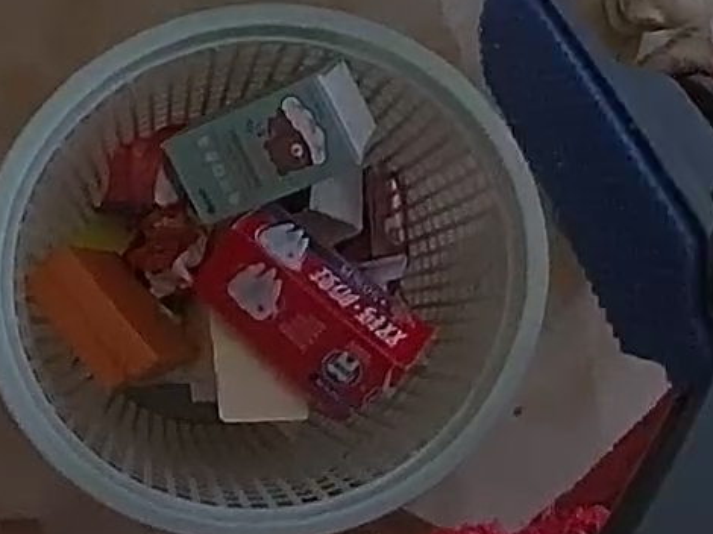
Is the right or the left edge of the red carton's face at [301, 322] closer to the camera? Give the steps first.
Normal (right, down, forward): x=-0.40, y=0.37, z=-0.84
Result: Right

